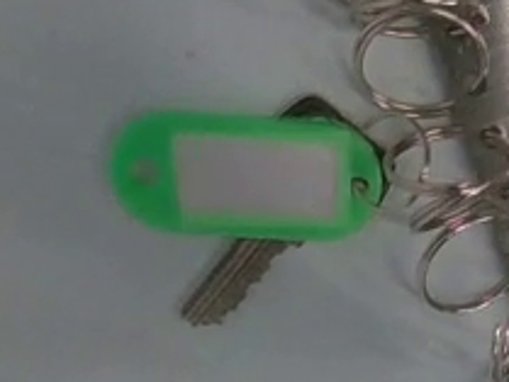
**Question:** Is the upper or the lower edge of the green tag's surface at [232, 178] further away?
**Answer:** The lower edge.

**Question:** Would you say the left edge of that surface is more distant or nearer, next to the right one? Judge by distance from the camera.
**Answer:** More distant.

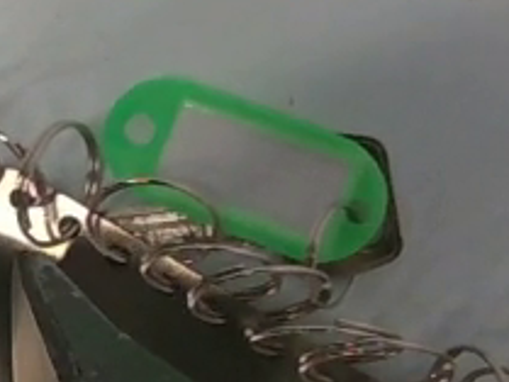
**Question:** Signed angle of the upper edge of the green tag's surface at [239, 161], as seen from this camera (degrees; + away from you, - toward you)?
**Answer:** 3

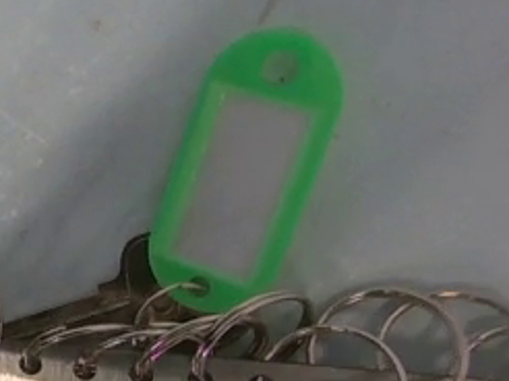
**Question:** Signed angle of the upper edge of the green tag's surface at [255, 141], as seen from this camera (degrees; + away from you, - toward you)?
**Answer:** -6

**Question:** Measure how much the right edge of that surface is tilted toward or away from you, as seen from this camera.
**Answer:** Away from me by 4 degrees.

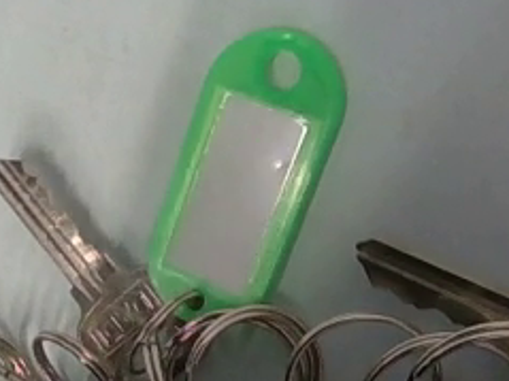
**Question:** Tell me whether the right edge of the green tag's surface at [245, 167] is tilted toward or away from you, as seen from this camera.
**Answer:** Toward me.

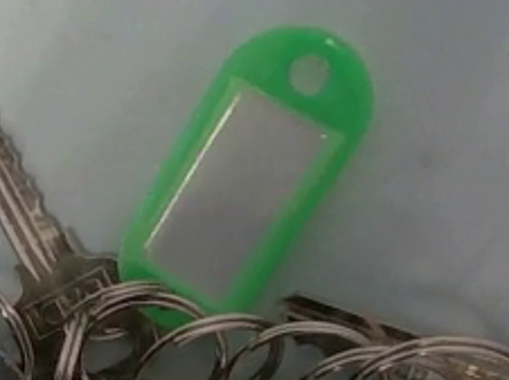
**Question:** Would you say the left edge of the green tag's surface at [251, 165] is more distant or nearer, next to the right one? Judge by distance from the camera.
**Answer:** More distant.

